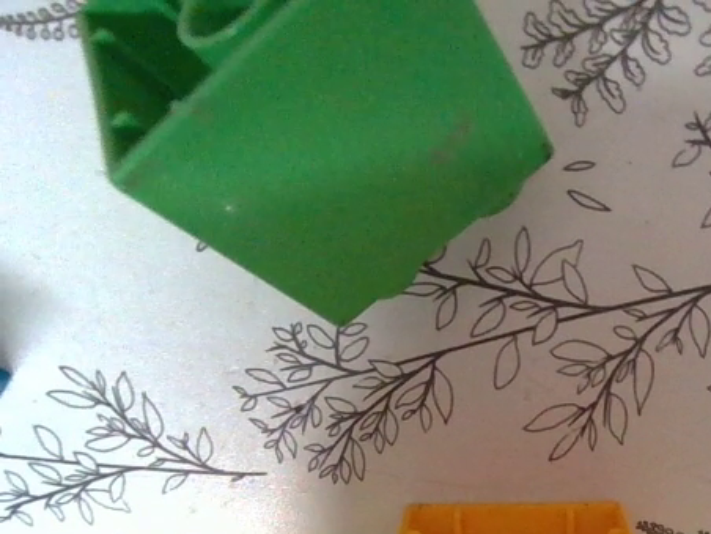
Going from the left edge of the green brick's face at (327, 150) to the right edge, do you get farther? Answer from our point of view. Yes
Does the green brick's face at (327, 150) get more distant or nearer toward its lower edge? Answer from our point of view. More distant
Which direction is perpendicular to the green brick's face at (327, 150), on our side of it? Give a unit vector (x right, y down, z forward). (0.28, 0.61, -0.74)
